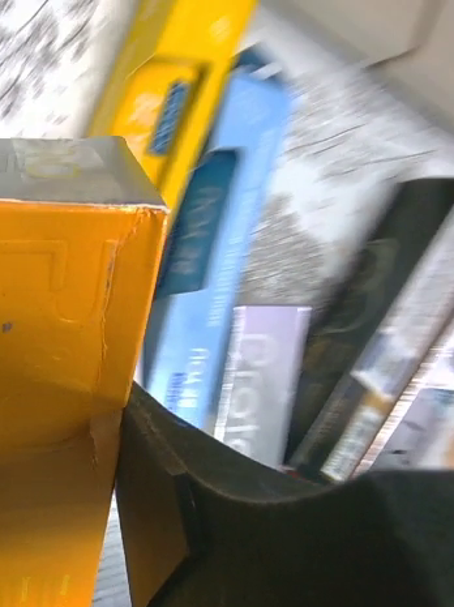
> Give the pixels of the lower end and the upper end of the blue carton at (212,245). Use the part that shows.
(161,415) and (269,50)
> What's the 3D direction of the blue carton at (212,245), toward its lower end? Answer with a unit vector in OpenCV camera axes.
(-0.28, 0.96, 0.02)
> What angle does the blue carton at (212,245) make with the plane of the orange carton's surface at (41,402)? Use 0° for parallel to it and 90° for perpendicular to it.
22 degrees
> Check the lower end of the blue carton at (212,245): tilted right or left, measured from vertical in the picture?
left
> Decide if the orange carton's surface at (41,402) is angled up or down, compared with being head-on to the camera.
down
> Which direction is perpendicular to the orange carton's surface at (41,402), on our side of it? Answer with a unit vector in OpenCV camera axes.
(0.36, 0.51, -0.79)
